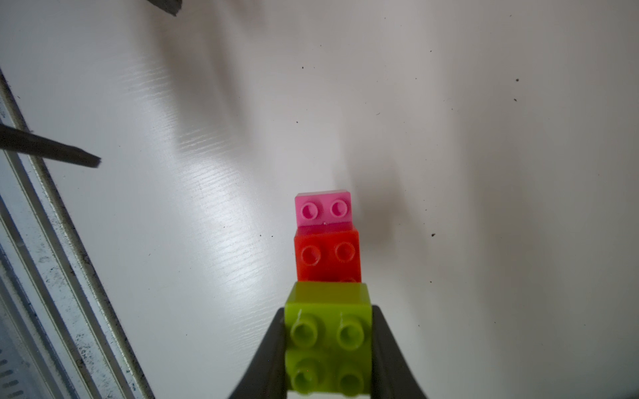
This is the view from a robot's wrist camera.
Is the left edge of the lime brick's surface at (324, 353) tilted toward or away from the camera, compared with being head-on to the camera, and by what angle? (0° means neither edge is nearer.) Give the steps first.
Normal (right, down, forward): x=-0.04, y=-0.01, z=-1.00
Result: 1° away from the camera.
